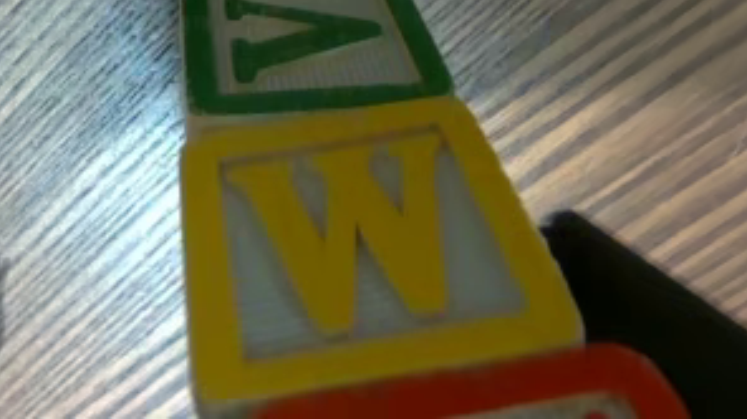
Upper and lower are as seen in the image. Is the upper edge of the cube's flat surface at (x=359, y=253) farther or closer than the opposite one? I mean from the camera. Farther
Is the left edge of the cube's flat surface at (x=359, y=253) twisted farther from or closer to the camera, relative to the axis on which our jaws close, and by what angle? 2° farther
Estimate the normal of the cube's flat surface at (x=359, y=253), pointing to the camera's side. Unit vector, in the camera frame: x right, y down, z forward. x=0.05, y=-0.68, z=-0.73
